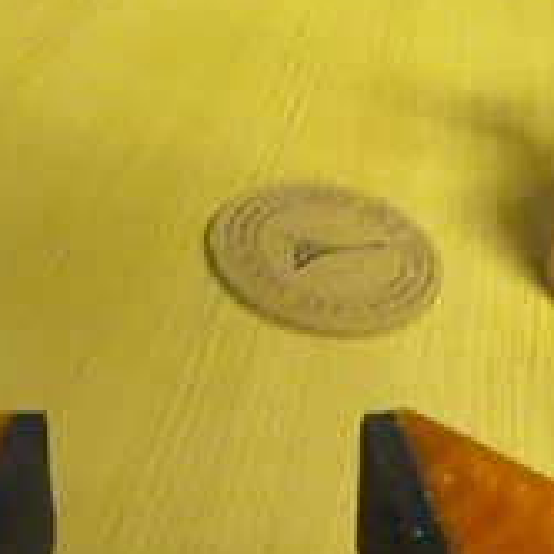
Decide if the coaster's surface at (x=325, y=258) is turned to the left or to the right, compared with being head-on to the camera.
Right
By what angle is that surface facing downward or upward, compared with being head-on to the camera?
Up by 46 degrees
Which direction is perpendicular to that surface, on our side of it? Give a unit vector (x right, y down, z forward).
[0.19, -0.69, -0.70]
